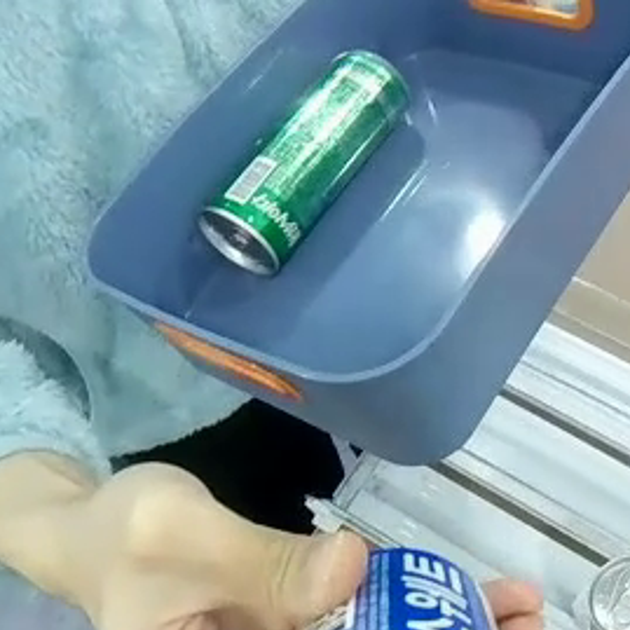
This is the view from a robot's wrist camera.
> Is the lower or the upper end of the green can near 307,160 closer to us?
lower
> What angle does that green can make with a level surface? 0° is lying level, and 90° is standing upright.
0°
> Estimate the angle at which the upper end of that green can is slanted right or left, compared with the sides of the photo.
39° right
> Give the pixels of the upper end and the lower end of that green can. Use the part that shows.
389,63 and 230,260
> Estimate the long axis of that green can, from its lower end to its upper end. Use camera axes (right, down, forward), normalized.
x=0.54, y=-0.78, z=0.32
